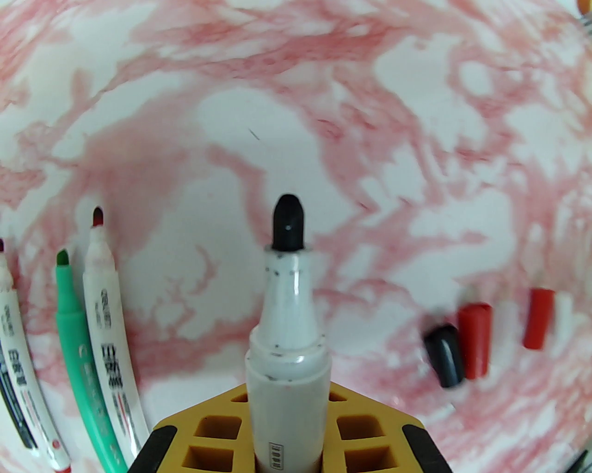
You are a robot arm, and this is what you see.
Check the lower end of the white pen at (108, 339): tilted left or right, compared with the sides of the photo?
Right.
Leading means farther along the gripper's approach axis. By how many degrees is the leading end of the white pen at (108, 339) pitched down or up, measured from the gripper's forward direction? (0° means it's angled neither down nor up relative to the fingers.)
59° up.
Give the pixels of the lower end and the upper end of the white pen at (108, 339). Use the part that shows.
(144, 464) and (97, 207)
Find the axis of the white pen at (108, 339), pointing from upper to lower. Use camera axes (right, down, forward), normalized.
[0.10, 0.99, -0.07]
